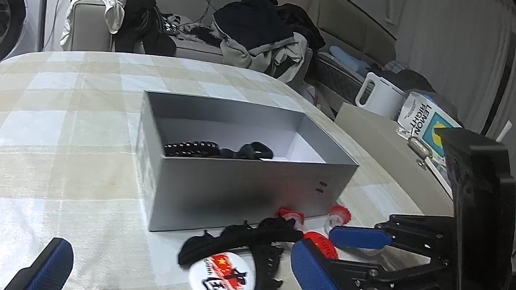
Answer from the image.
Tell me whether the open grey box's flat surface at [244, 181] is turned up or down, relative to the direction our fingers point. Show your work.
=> Normal (right, down, forward): [0.46, 0.55, -0.69]
Fingers: [-0.30, -0.18, 0.94]
Result: Down
